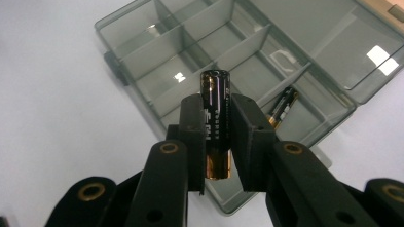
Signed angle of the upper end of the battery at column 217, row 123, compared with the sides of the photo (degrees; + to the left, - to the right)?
3

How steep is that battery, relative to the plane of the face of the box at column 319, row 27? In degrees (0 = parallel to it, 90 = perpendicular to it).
13°

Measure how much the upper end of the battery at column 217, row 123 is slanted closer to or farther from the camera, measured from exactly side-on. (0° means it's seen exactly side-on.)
1° farther

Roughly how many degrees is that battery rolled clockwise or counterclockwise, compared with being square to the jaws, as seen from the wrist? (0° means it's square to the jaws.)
3° CCW

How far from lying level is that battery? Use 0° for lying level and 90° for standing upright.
13°

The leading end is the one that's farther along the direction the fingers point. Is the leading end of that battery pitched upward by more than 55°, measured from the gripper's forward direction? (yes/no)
yes

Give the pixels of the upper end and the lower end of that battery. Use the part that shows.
column 215, row 70 and column 220, row 179

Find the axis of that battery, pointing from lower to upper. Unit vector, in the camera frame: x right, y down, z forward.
(-0.04, -1.00, 0.06)

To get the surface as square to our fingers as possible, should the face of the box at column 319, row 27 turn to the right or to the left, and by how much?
turn it 4° right

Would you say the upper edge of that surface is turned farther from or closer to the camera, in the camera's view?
farther

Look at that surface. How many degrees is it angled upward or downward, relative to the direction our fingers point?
37° up

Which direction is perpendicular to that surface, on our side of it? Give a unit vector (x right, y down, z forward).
(-0.01, -0.28, -0.96)

